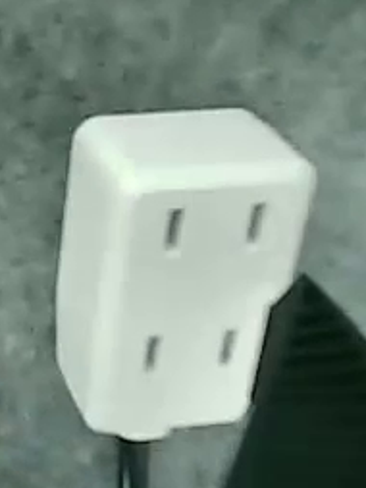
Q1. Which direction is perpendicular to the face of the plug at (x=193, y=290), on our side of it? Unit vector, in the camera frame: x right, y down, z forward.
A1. x=0.39, y=0.49, z=-0.78

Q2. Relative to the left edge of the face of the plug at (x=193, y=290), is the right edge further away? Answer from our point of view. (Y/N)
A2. Y

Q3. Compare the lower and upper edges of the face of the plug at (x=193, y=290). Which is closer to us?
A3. The upper edge

